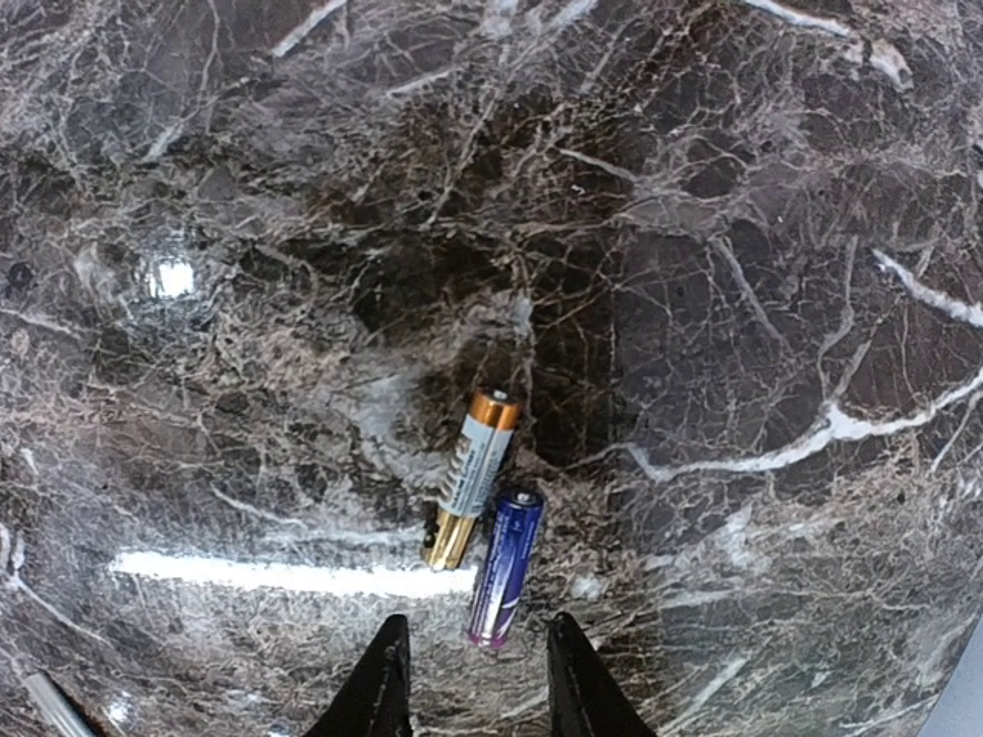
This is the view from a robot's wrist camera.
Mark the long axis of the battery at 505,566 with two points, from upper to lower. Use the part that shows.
525,486 and 483,646

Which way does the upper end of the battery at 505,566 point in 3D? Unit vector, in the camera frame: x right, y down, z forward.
x=0.20, y=-0.97, z=-0.14

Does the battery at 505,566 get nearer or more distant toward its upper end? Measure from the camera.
Nearer.

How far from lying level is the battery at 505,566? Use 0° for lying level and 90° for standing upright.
4°.

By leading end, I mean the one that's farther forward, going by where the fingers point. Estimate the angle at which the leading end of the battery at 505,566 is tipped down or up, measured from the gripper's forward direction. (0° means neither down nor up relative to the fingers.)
Up by 73°.

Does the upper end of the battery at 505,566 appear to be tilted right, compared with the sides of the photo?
Yes.

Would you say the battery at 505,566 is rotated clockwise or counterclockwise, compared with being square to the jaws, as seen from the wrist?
Clockwise.

